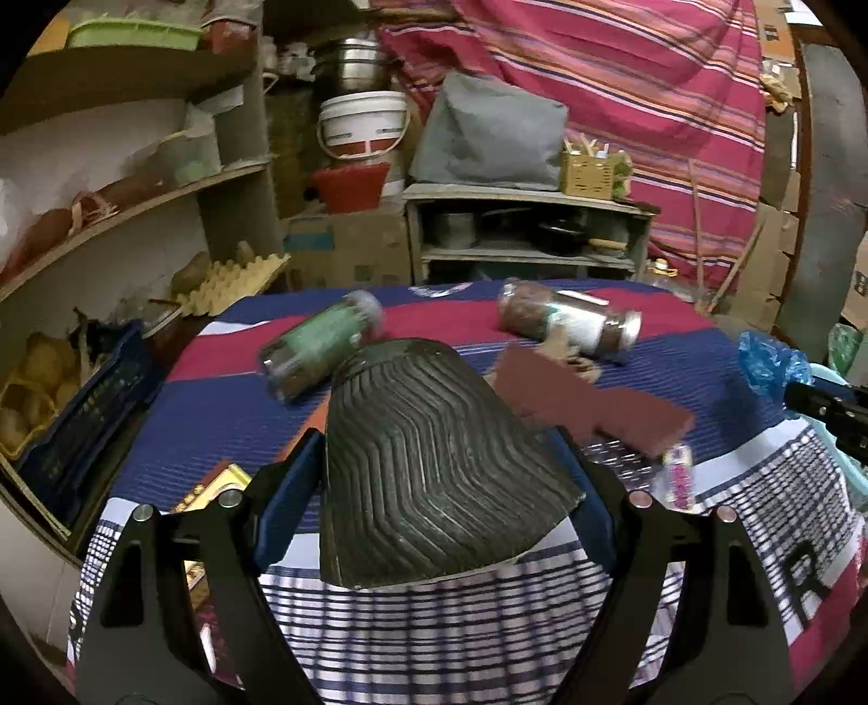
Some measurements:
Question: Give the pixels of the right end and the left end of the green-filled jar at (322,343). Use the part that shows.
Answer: (380,303) and (266,384)

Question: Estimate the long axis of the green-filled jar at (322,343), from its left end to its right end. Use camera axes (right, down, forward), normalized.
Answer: x=0.58, y=-0.54, z=0.61

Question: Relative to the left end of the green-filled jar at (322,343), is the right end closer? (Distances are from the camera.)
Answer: no

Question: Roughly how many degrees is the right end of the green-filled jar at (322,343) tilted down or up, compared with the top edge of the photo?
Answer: up by 35 degrees

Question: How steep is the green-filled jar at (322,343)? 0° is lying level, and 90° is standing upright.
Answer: 2 degrees

